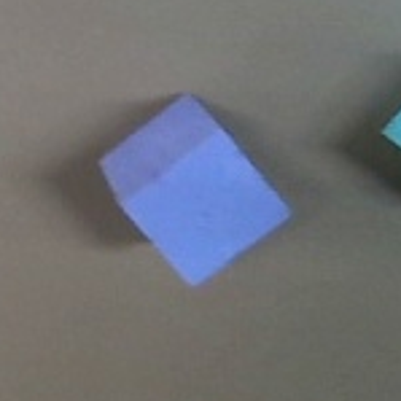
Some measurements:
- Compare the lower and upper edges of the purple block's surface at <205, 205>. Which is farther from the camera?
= Lower.
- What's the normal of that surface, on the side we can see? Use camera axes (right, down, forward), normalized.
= (0.25, 0.34, -0.90)
